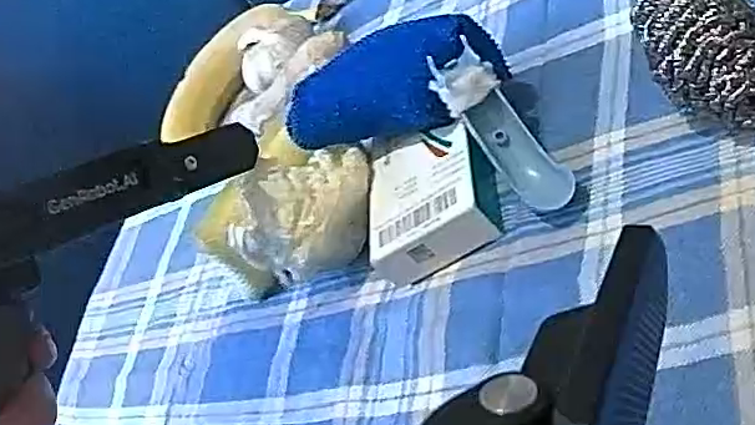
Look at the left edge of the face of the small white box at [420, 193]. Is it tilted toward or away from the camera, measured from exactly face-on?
Away.
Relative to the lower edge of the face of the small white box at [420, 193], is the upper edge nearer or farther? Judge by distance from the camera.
Farther.
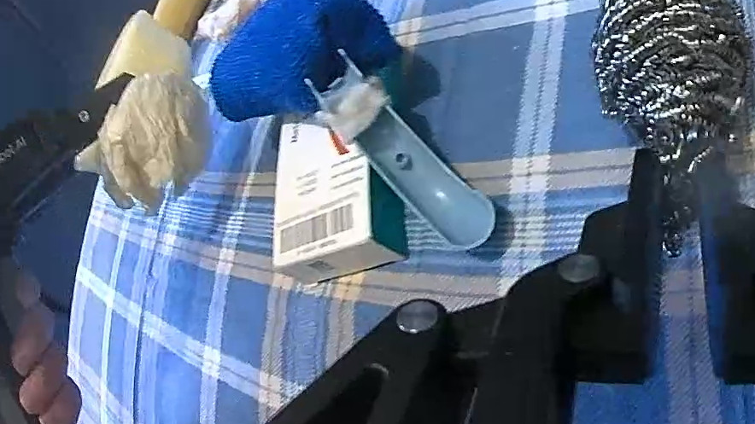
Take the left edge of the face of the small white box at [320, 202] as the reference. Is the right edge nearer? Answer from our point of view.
Yes.
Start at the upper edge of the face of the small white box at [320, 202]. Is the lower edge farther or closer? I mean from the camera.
Closer.
